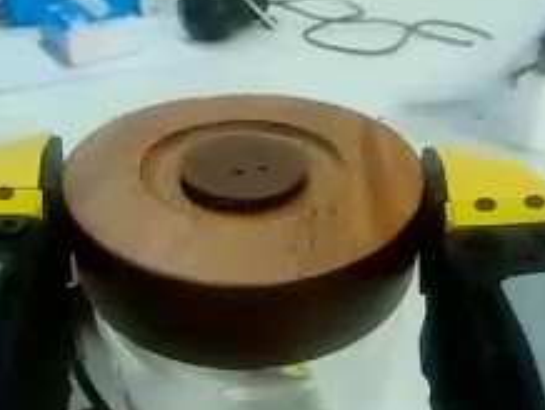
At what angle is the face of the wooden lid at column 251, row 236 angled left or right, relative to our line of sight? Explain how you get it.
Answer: Normal (right, down, forward): [0.02, -0.74, -0.68]
Result: 0°.
